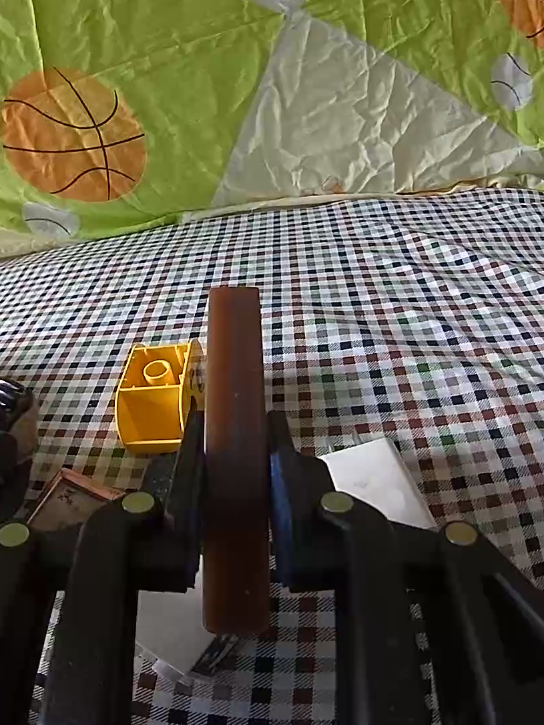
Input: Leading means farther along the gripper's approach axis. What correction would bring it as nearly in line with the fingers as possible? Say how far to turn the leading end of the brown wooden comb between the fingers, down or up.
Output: turn it down by 46 deg
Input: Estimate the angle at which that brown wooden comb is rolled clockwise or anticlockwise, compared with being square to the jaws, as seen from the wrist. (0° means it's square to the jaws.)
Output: anticlockwise by 2 deg
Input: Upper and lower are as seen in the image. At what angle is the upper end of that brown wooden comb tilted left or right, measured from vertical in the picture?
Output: left by 1 deg
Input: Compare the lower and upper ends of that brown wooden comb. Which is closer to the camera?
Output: the lower end
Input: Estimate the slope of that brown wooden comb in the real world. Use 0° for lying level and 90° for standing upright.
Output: 26 deg
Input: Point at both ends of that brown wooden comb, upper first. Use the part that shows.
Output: (231, 285) and (239, 637)
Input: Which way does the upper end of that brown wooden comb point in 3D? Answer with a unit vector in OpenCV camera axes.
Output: x=-0.06, y=-0.92, z=0.38
